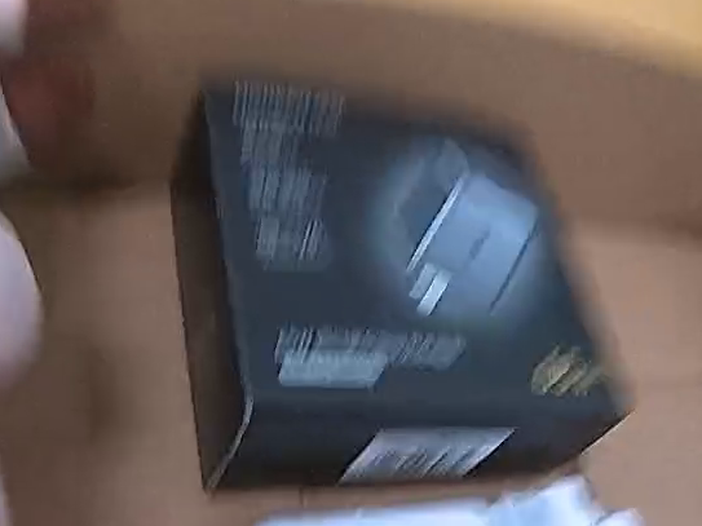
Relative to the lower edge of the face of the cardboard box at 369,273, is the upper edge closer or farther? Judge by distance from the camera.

Farther

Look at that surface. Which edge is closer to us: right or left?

The left edge

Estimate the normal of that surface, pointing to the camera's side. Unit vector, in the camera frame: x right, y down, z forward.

[0.35, -0.58, -0.73]

